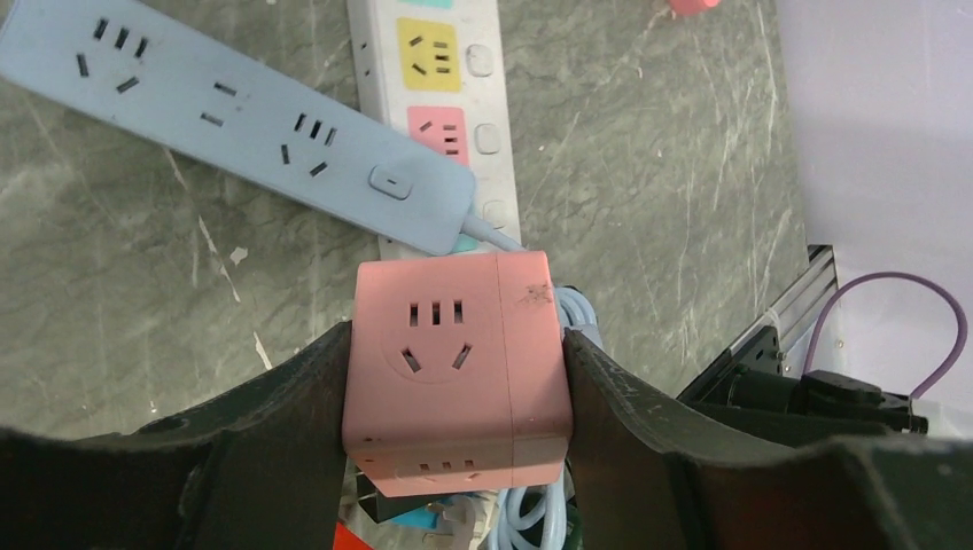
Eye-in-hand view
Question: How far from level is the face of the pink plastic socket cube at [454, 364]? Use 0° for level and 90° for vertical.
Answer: 46 deg

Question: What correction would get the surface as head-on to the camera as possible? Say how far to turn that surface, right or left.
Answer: Turn it right by 4 deg

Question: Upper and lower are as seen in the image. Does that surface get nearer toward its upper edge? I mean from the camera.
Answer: No

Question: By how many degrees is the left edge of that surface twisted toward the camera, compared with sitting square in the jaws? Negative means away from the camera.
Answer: 0

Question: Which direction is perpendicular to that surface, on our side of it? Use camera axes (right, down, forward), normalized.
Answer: [0.00, -0.46, -0.89]

